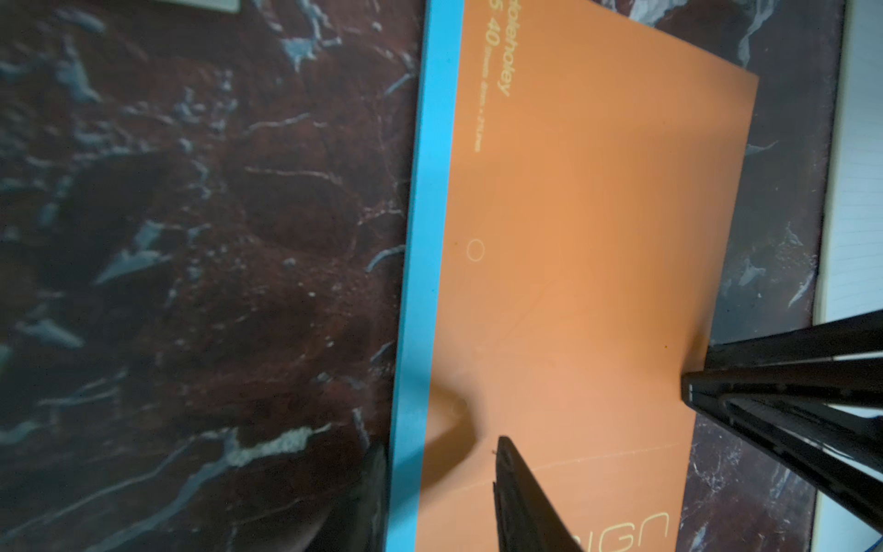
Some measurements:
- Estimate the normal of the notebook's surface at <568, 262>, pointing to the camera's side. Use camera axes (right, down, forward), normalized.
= x=0.38, y=0.11, z=-0.92
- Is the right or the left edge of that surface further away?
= Right
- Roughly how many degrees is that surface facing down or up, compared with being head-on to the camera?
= 6 degrees down
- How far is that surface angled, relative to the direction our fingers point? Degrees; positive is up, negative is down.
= 20
